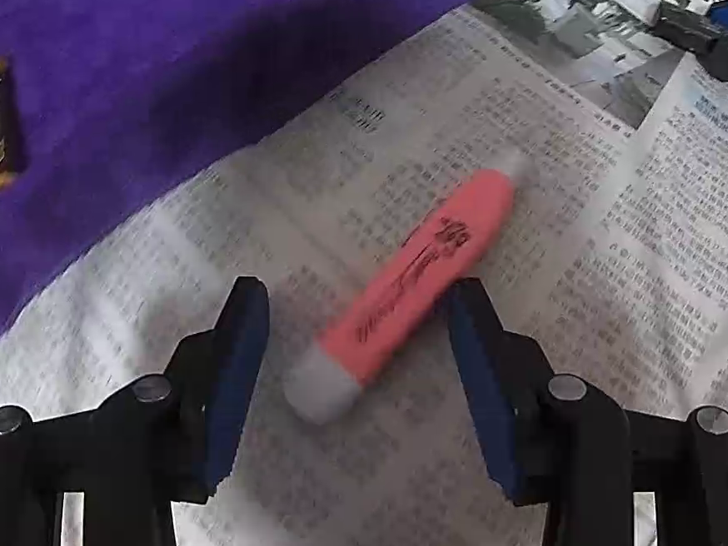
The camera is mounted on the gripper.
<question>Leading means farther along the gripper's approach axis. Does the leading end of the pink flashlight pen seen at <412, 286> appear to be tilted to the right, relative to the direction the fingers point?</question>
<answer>Yes</answer>
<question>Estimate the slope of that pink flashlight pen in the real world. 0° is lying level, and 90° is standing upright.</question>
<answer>1 degree</answer>
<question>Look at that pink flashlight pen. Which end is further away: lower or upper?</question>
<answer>The upper end</answer>
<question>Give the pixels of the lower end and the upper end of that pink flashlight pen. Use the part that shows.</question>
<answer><295, 412> and <521, 153></answer>
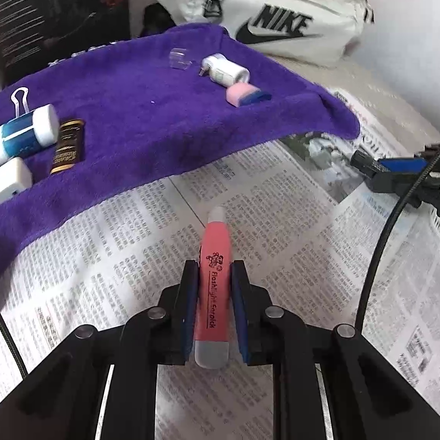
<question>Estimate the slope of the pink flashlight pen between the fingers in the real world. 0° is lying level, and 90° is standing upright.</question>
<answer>4 degrees</answer>
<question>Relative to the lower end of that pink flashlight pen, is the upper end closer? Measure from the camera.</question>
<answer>No</answer>
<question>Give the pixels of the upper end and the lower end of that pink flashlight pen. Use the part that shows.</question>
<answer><219, 207> and <208, 368></answer>
